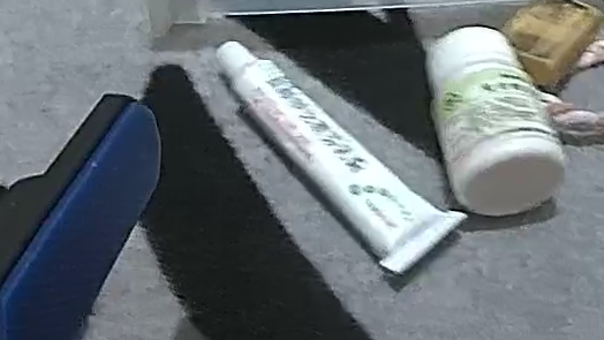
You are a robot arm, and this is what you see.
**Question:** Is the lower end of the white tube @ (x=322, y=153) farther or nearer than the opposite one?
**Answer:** nearer

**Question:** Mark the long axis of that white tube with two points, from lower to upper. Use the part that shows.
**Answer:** (x=426, y=257) and (x=224, y=43)

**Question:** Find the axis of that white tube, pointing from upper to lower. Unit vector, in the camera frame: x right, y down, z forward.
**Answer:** [0.61, 0.69, -0.39]

